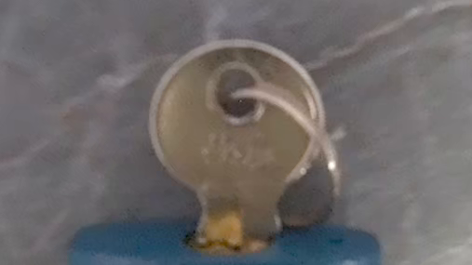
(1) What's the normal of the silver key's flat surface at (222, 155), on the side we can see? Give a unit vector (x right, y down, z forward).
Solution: [-0.07, 0.06, -1.00]
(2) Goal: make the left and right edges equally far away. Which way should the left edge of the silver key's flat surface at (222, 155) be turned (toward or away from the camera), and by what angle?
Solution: Turn it toward the camera by 5 deg.
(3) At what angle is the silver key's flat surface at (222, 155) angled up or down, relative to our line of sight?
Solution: Down by 5 deg.
